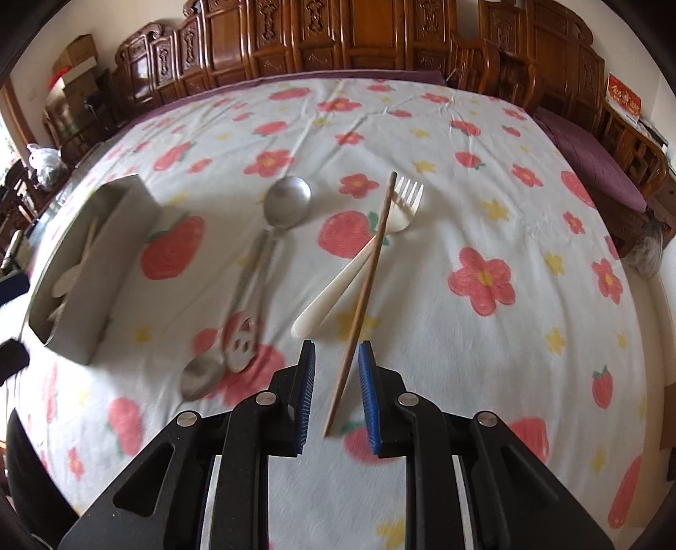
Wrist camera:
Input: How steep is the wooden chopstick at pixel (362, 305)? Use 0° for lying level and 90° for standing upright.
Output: 3°
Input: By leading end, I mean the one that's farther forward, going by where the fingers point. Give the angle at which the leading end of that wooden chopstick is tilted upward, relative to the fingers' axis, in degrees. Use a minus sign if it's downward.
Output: 50
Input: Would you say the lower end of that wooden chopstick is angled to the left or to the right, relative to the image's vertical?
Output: to the left
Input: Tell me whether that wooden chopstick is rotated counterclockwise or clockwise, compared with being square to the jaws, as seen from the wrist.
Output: clockwise
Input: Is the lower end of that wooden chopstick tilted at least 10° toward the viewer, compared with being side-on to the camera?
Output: yes
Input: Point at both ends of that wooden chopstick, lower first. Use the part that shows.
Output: (324, 437) and (394, 171)
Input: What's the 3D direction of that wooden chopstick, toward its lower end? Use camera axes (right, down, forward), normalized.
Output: (-0.27, 0.85, -0.44)
